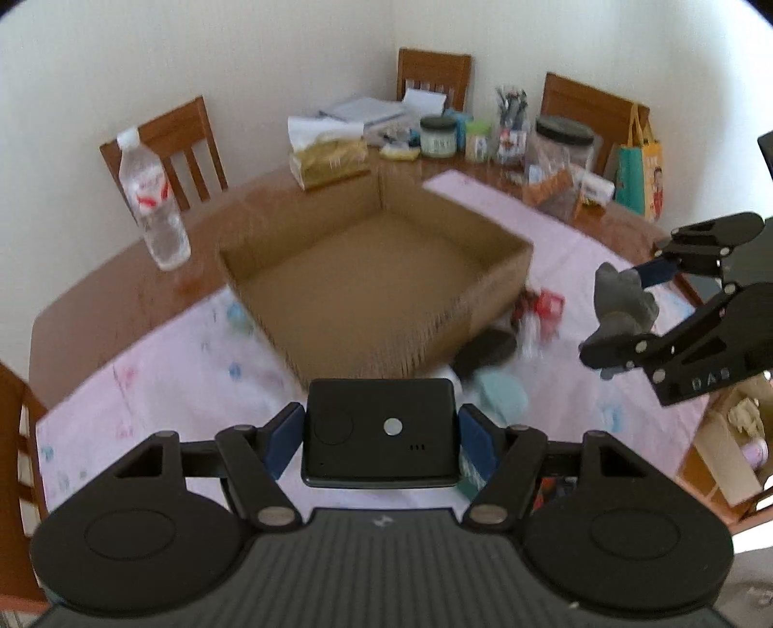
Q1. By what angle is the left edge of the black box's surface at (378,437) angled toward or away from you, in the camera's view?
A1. Away by 2 degrees

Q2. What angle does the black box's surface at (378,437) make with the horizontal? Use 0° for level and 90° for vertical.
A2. 7 degrees

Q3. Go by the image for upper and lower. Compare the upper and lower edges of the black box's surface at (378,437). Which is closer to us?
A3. Lower

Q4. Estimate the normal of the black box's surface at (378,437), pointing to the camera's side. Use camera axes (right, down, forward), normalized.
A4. [-0.02, -0.60, -0.80]

